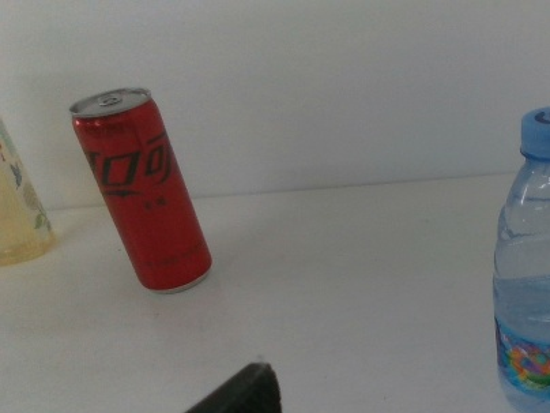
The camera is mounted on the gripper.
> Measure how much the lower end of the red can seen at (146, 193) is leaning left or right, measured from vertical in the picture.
20 degrees right.
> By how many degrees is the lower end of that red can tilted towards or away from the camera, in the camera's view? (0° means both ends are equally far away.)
22 degrees away.
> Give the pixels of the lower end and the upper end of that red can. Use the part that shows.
(182, 289) and (108, 91)
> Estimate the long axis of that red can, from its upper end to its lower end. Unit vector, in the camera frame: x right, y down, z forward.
(0.21, 0.88, 0.42)
